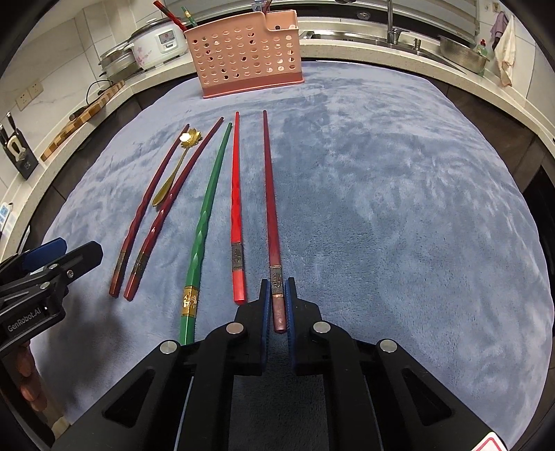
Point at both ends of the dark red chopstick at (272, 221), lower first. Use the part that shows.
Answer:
(280, 333) and (264, 110)
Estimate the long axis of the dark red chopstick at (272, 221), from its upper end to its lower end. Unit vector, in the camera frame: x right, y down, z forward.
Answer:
(0.07, 0.82, -0.56)
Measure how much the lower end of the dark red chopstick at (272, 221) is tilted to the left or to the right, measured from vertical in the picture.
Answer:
4° right
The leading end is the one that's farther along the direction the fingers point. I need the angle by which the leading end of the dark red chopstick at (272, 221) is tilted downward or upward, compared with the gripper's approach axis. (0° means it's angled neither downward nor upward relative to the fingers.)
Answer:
43° up
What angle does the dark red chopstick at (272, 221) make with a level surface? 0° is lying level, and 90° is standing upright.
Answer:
0°
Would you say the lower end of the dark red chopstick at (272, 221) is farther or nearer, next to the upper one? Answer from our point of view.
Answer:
Nearer
